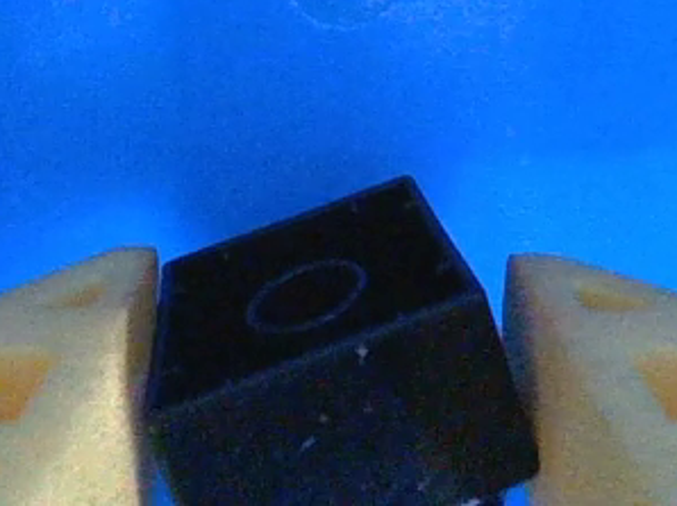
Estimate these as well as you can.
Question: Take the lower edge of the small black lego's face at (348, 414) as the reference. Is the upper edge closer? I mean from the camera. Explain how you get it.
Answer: Normal (right, down, forward): x=0.20, y=0.32, z=-0.92
Result: yes

